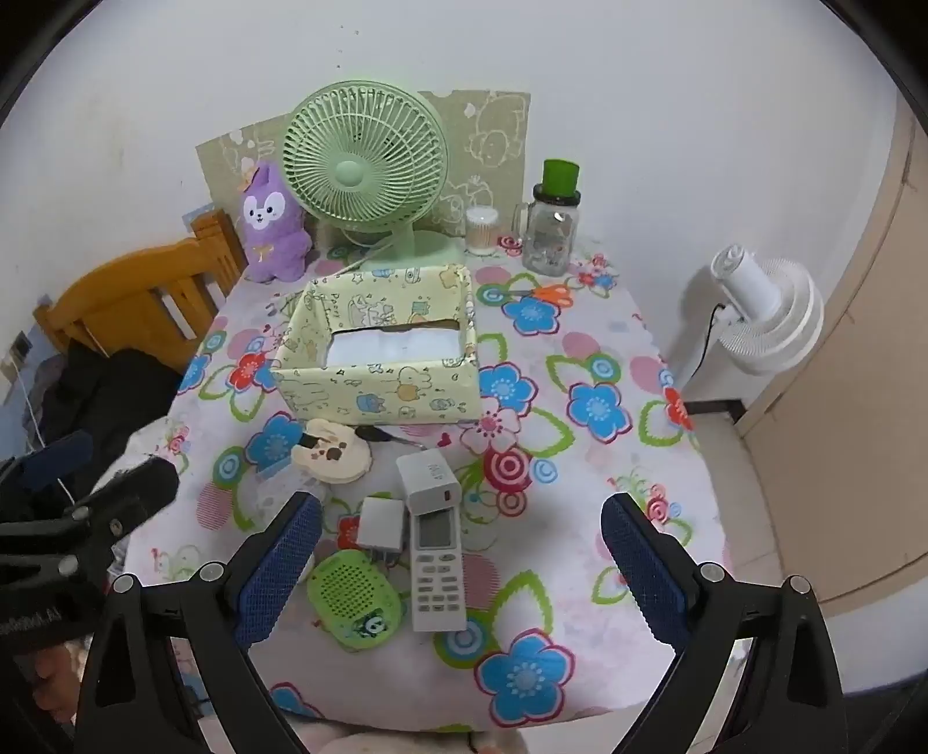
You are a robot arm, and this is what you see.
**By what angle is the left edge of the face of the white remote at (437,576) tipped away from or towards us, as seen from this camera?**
Away by 5°

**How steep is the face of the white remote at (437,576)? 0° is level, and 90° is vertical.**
0°

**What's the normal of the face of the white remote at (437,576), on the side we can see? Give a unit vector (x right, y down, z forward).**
x=-0.01, y=-0.64, z=-0.77

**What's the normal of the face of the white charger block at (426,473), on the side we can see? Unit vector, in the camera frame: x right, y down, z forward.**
x=-0.08, y=-0.91, z=-0.40

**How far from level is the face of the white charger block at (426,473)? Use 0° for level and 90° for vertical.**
27°

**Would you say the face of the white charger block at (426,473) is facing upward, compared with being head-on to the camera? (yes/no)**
Yes

